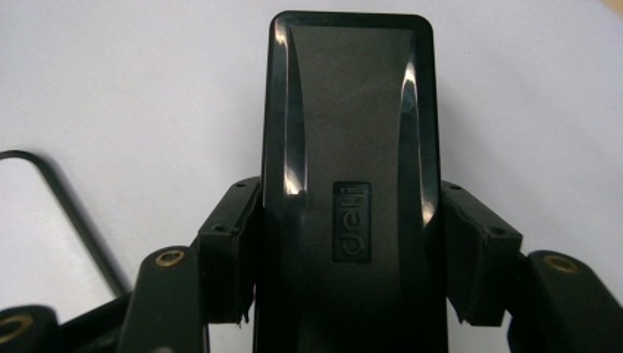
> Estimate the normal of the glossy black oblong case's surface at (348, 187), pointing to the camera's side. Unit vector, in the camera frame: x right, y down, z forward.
x=-0.02, y=-0.18, z=-0.98
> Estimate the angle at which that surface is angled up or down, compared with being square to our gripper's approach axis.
28° up
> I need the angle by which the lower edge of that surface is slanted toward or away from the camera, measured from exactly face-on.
8° toward
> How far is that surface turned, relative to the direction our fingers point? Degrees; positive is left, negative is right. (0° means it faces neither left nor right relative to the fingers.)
2
